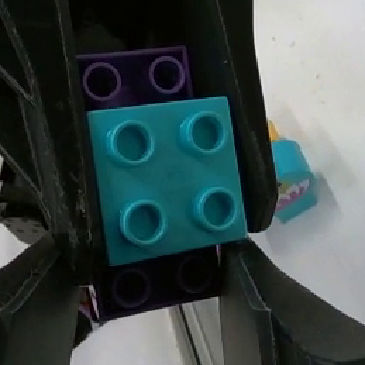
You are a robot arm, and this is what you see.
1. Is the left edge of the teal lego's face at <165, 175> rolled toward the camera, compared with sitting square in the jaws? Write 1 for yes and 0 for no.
1
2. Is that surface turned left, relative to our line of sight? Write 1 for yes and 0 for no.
0
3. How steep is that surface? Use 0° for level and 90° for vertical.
60 degrees.
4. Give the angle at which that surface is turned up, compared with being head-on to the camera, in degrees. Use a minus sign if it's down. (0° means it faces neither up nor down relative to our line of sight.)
4
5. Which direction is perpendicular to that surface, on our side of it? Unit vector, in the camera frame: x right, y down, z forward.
x=0.30, y=-0.05, z=-0.95
